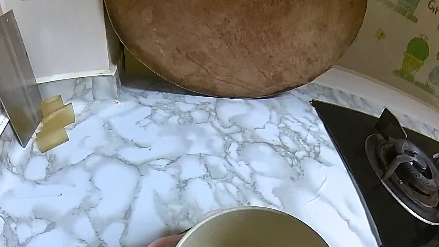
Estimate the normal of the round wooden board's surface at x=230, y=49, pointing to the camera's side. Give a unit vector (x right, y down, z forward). (0.19, 0.64, -0.75)
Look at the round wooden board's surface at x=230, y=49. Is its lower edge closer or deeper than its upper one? Deeper
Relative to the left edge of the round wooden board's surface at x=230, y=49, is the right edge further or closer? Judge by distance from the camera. Further
